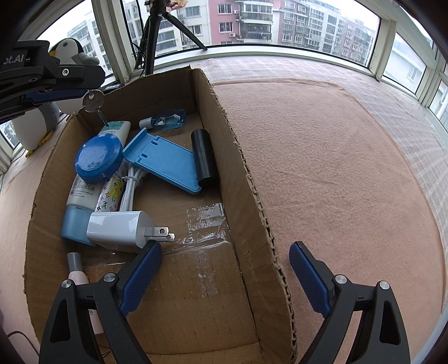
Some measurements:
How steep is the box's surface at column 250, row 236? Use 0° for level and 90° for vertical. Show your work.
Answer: Normal (right, down, forward): (-0.97, 0.13, -0.22)
Up: (-0.04, -0.55, -0.83)
Result: 81 deg
